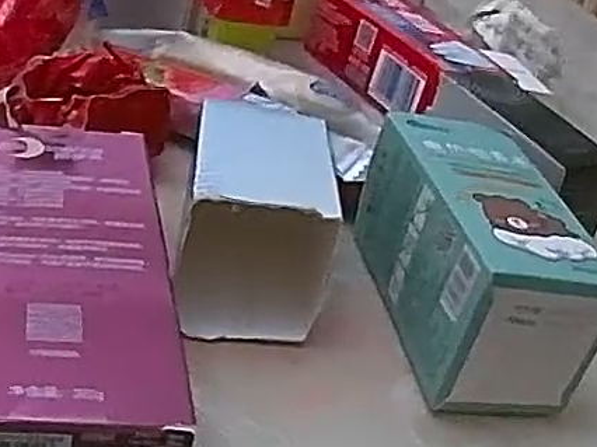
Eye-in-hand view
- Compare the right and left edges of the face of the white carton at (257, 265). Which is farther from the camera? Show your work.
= Normal (right, down, forward): (0.18, 0.44, -0.88)
Result: Right
